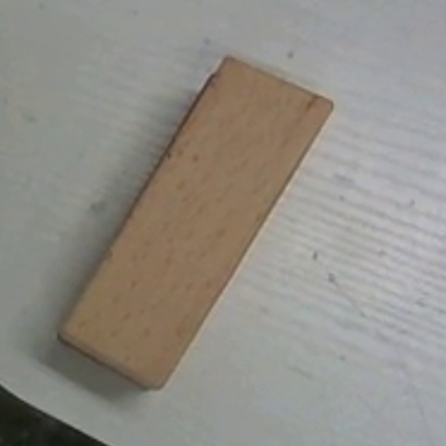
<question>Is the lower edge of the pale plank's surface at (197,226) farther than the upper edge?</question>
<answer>nope</answer>
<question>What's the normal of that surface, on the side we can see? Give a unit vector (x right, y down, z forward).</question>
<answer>[0.14, -0.18, -0.97]</answer>
